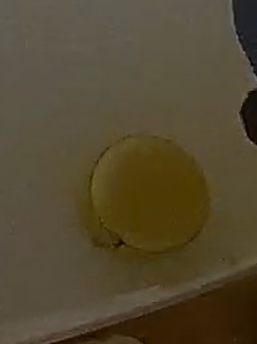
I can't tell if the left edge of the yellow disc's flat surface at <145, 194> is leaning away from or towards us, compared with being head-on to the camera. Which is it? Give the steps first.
Normal (right, down, forward): x=0.43, y=-0.33, z=-0.84
Result: Towards.
